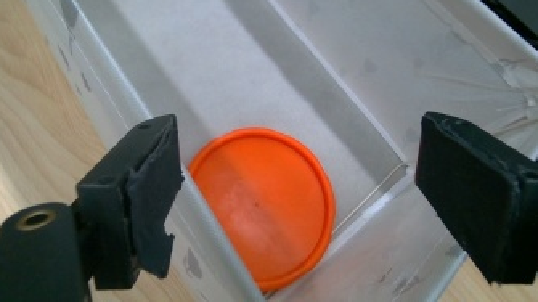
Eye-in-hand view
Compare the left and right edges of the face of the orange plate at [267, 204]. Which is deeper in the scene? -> Right.
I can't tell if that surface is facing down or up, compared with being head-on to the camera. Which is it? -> Up.
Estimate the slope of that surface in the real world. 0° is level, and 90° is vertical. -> 2 degrees.
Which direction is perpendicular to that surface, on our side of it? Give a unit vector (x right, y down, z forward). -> x=0.23, y=-0.32, z=-0.92
